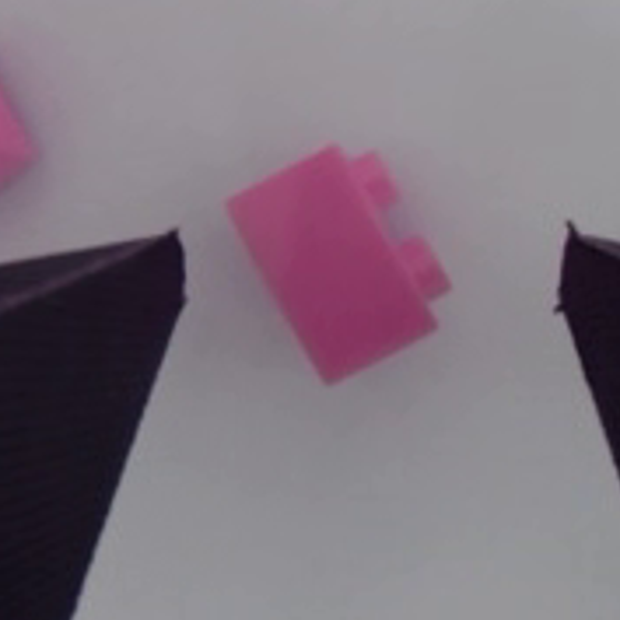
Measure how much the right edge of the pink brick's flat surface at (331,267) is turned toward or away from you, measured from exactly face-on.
toward me by 3°
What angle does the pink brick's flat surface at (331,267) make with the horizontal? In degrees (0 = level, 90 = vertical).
1°
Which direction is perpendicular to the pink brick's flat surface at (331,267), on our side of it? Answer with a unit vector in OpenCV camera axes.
x=-0.08, y=0.16, z=-0.98
